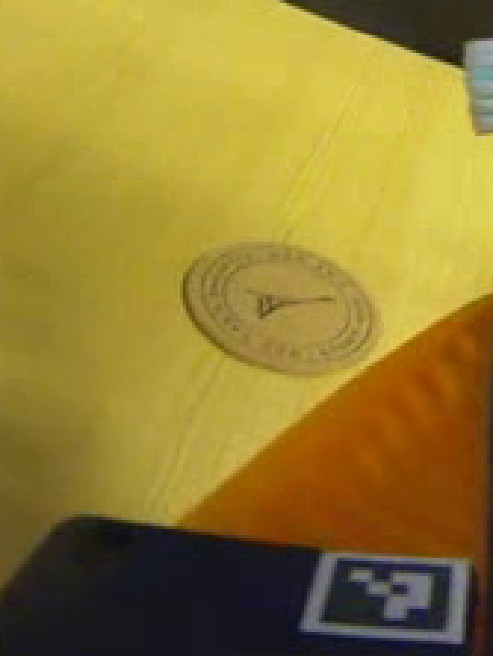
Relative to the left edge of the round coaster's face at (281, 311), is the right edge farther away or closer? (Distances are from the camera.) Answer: farther away
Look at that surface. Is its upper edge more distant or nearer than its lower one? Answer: more distant
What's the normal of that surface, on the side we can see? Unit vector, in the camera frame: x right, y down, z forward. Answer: (0.19, -0.60, -0.77)
